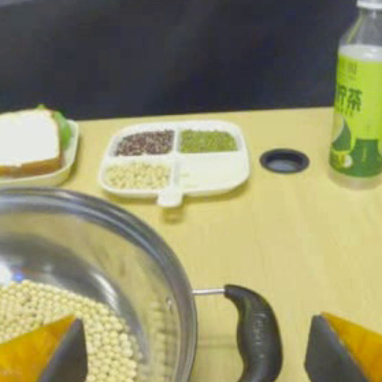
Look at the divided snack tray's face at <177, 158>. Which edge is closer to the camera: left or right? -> right
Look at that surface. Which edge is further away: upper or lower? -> upper
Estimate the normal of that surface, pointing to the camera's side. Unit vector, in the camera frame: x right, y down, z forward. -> x=-0.07, y=-0.80, z=-0.60
